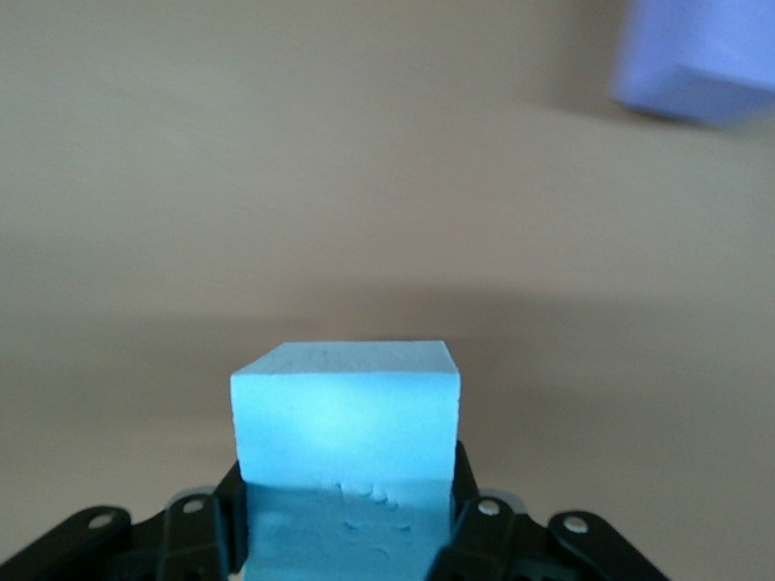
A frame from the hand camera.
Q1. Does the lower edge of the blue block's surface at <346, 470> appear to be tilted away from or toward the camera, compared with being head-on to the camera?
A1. away from the camera

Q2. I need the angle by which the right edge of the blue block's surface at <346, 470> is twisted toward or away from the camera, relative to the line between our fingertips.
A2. toward the camera by 2 degrees

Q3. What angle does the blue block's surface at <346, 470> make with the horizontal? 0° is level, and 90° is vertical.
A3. 4 degrees

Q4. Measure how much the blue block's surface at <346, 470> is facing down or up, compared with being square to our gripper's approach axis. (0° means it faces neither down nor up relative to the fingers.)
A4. down by 2 degrees

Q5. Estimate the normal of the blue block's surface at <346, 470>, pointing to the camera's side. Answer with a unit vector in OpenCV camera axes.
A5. (-0.03, 0.15, -0.99)

